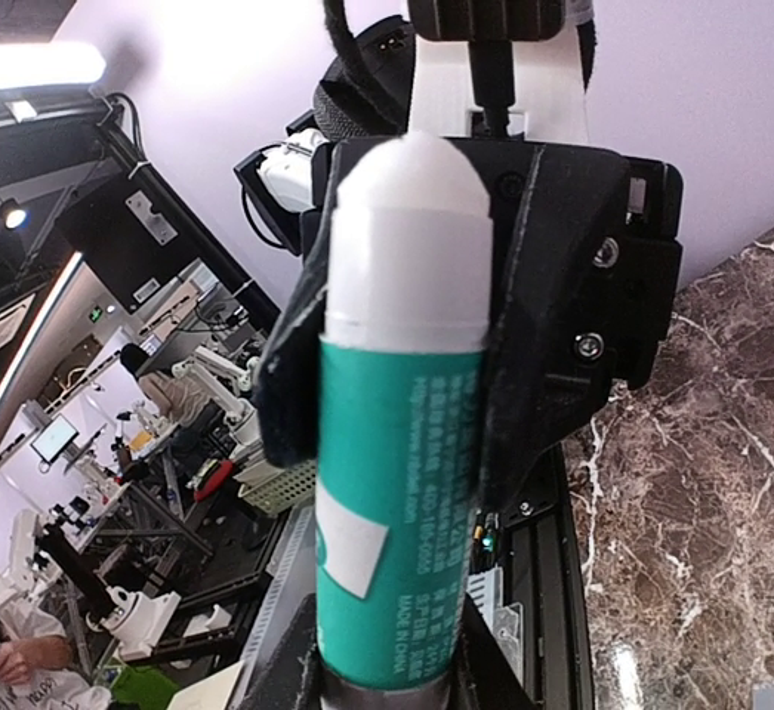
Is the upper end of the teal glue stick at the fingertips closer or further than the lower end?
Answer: Closer.
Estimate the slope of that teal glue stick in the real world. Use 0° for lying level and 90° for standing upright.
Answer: 49 deg.
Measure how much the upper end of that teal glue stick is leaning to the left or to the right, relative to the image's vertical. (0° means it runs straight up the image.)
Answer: 2 deg to the right.
